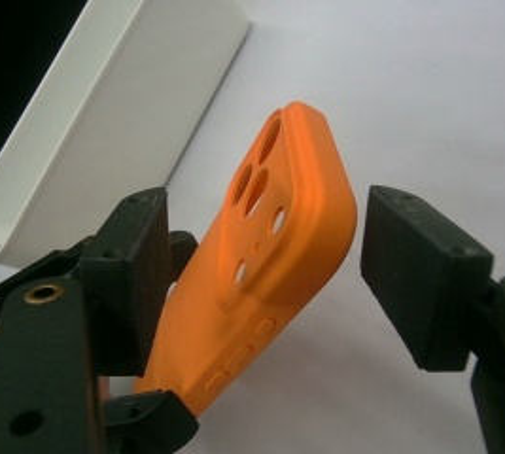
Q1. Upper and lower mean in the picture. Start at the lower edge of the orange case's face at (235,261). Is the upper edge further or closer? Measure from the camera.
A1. Further.

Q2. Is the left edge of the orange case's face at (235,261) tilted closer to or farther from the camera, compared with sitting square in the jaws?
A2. Farther.

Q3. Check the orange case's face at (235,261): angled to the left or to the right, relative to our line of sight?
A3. Left.

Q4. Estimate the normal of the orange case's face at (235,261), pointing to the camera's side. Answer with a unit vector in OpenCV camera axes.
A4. [-0.88, -0.36, -0.30]

